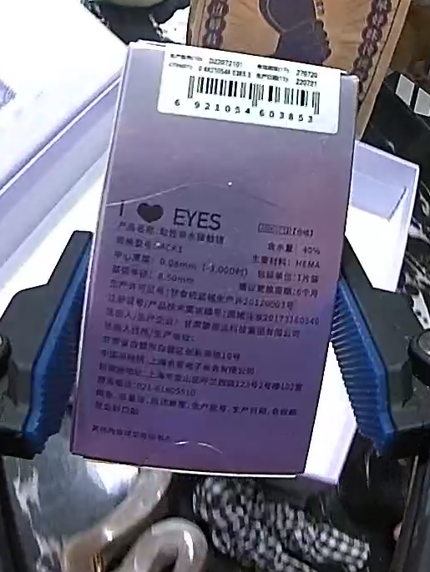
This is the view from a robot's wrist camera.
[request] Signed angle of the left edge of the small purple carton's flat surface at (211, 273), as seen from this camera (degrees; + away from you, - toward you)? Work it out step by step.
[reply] Normal (right, down, forward): x=0.09, y=0.13, z=-0.99
Result: -5
